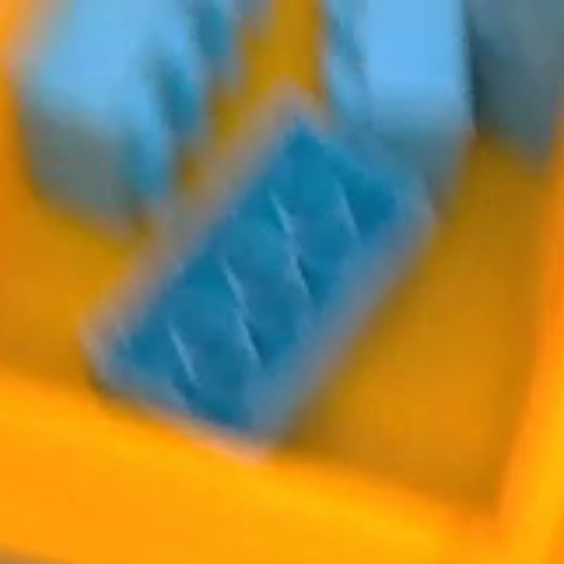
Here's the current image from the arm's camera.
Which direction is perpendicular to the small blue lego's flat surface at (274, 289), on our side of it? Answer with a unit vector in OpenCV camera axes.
(0.08, -0.49, -0.87)

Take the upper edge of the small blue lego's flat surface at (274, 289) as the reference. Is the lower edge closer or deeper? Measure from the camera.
Closer

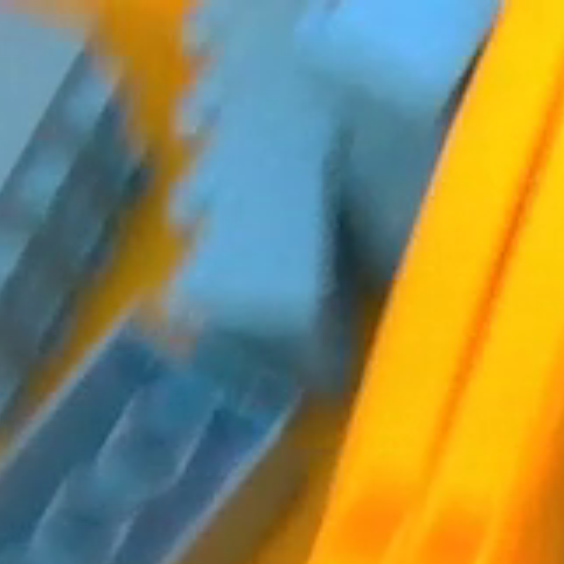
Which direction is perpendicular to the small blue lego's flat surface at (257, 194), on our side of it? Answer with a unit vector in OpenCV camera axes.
(-0.22, -0.51, -0.83)

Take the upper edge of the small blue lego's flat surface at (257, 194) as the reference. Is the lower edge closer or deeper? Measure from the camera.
Closer

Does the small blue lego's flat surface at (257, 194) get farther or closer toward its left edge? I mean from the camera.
Farther

